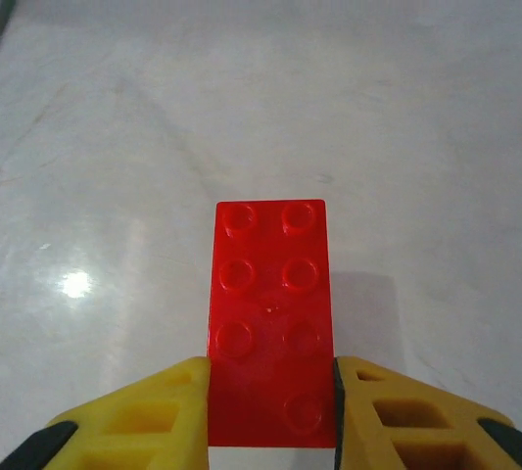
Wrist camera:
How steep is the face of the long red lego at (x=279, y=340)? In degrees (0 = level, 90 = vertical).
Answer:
2 deg
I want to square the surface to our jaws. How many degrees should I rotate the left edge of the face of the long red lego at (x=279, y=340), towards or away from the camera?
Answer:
Turn it 3 deg towards the camera
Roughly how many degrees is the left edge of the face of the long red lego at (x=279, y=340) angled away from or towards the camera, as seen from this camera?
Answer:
2 deg away from the camera
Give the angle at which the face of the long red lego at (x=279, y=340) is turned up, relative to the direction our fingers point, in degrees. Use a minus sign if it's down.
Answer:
45
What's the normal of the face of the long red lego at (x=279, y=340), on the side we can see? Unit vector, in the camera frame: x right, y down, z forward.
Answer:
(-0.08, -0.33, -0.94)
